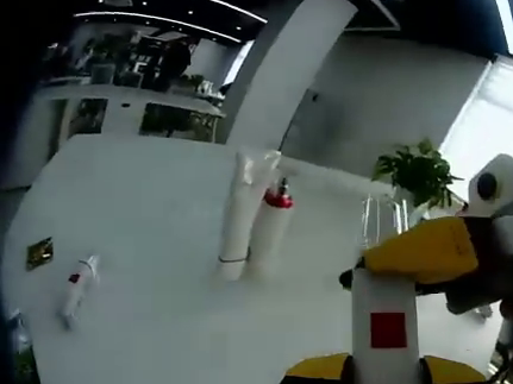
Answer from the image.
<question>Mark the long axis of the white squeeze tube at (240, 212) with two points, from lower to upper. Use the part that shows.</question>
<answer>(226, 280) and (262, 146)</answer>
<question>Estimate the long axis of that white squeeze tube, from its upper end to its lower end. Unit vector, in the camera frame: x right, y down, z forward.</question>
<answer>x=-0.29, y=0.91, z=0.30</answer>
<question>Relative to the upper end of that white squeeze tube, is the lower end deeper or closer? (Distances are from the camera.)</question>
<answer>deeper</answer>
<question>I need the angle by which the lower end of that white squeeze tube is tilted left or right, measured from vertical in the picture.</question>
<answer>left by 15 deg</answer>
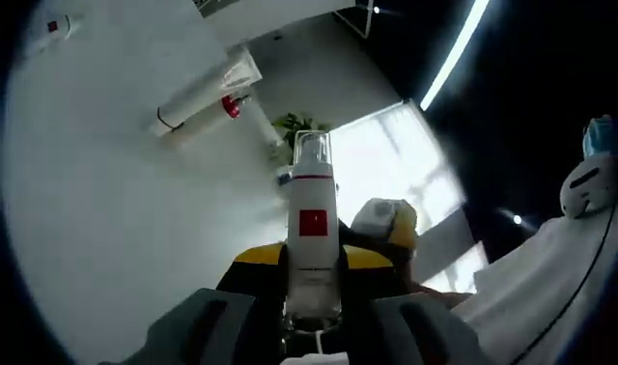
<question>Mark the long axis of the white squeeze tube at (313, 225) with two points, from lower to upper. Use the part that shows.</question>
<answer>(311, 317) and (315, 131)</answer>
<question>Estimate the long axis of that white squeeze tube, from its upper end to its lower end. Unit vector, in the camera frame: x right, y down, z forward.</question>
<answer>x=-0.03, y=0.88, z=-0.48</answer>
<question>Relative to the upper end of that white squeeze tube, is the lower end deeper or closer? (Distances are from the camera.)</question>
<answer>closer</answer>
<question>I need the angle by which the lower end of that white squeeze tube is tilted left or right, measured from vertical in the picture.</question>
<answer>left by 1 deg</answer>
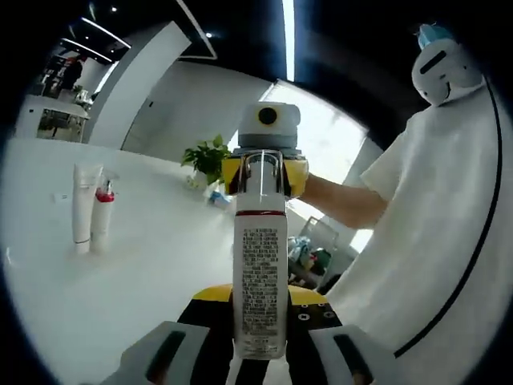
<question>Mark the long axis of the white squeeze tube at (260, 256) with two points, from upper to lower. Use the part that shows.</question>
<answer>(261, 150) and (259, 359)</answer>
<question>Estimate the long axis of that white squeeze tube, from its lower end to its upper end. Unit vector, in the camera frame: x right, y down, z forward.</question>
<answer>x=0.02, y=-0.95, z=0.31</answer>
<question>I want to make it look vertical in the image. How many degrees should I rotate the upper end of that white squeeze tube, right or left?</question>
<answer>0 deg</answer>
